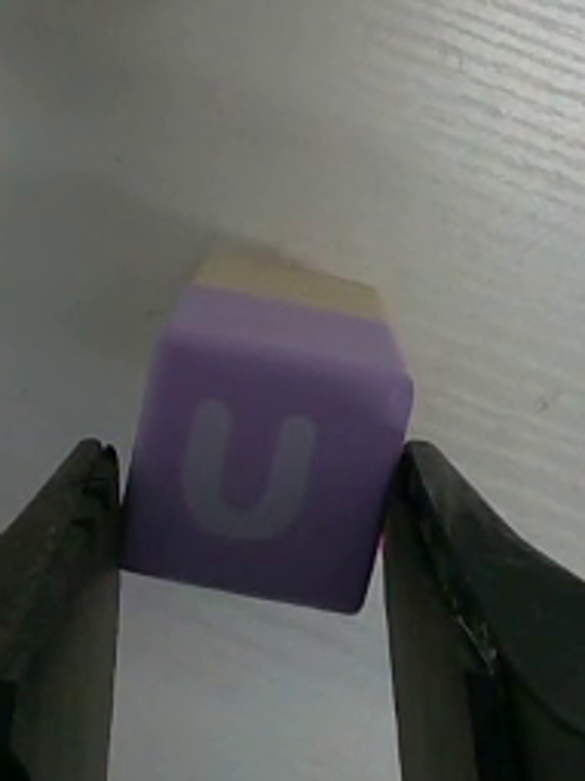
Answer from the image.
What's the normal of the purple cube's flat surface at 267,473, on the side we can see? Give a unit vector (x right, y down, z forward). (-0.01, 0.29, -0.96)
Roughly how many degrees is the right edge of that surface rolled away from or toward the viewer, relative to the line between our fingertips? Toward by 2°.
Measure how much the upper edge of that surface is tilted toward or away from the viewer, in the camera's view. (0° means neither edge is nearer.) Toward by 20°.
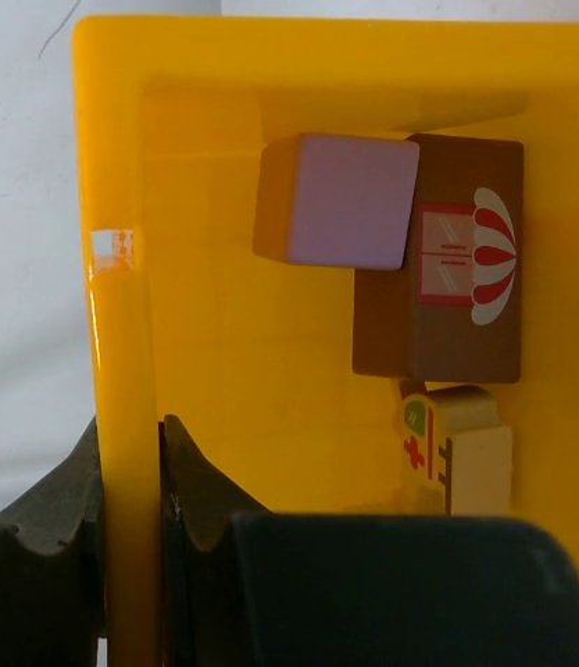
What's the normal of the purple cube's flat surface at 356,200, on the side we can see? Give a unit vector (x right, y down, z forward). (0.34, 0.27, -0.90)
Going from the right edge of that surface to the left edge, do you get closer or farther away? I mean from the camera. Closer.
